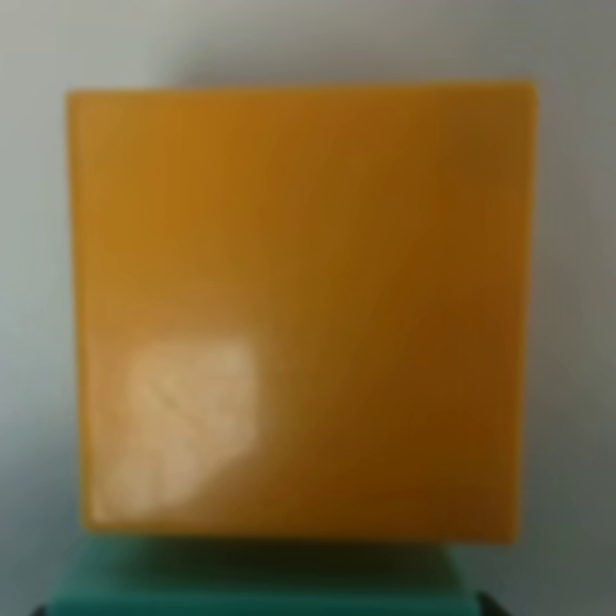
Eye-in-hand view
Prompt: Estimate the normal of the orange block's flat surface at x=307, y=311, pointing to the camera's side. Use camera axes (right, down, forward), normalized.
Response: (-0.02, 0.04, -1.00)

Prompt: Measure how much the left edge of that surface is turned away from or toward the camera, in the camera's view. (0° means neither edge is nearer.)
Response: away from the camera by 1 deg

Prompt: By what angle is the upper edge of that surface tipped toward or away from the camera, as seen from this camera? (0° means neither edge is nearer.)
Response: toward the camera by 3 deg

